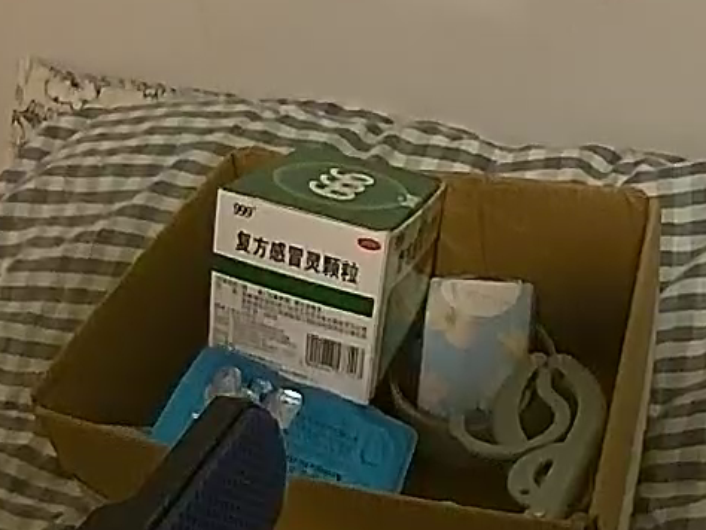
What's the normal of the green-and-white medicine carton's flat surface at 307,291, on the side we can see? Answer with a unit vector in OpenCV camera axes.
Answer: (-0.34, 0.30, -0.89)
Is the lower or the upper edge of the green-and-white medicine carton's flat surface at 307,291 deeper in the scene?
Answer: Lower.
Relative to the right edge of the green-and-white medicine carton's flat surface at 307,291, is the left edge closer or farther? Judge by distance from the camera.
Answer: Farther.
